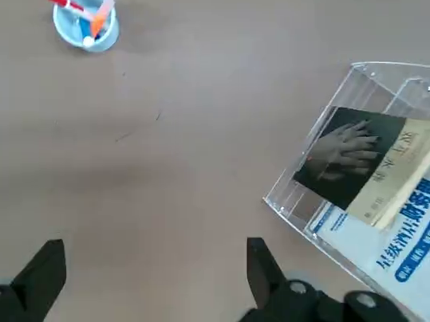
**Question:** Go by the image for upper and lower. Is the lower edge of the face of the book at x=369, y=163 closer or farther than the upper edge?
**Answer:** Closer.

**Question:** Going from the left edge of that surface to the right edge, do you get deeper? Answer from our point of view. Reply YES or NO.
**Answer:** NO

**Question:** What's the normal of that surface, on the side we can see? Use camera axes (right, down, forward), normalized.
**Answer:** (-0.80, -0.46, -0.39)

